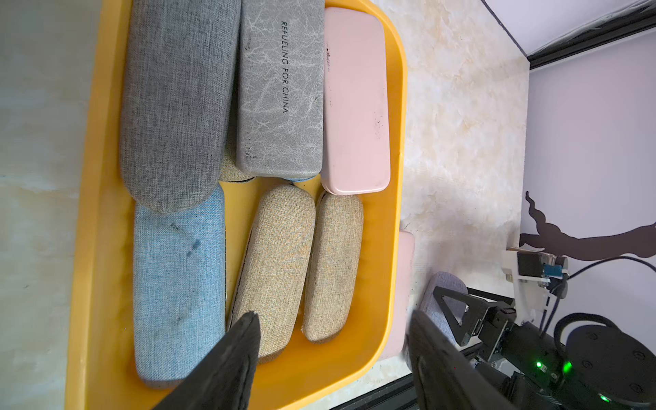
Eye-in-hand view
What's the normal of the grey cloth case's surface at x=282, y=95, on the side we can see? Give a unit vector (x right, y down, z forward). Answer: [0.44, 0.03, -0.90]
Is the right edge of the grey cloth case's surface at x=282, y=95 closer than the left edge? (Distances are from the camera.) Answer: No
